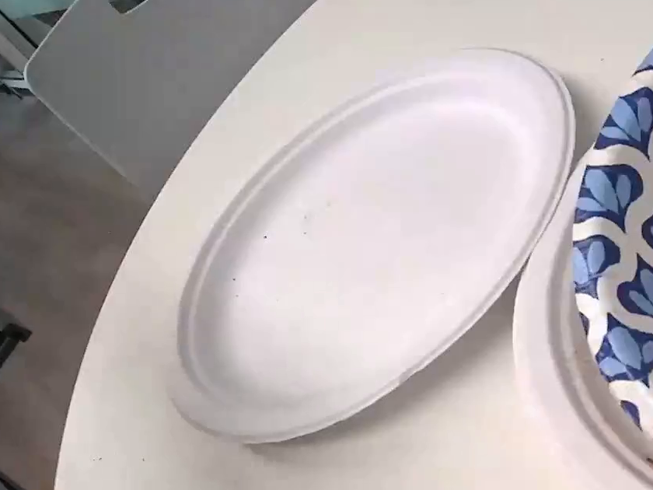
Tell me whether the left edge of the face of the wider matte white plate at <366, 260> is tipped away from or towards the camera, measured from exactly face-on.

Away from the camera

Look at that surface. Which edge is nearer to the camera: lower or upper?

The lower edge

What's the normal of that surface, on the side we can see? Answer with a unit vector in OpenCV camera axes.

x=-0.60, y=-0.62, z=-0.51

